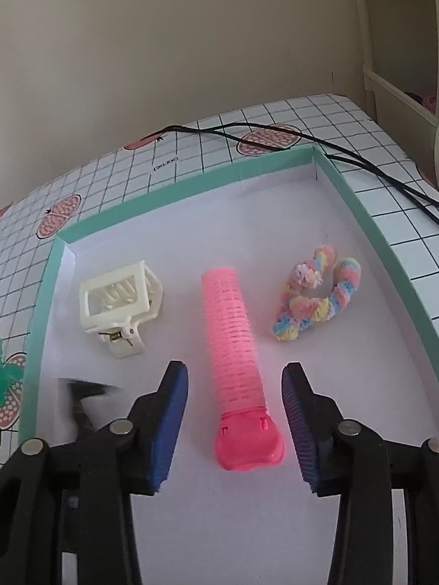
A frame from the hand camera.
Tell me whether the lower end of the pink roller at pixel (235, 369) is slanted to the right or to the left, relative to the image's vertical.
Right.
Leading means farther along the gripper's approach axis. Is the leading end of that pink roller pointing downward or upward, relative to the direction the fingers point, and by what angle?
Up by 36 degrees.
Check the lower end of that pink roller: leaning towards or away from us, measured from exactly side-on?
Towards.
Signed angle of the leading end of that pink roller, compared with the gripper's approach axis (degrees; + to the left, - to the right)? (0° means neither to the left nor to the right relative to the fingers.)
10
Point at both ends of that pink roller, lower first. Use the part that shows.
(252, 470) and (219, 267)
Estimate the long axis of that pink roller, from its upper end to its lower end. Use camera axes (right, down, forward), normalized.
x=0.11, y=0.78, z=-0.62
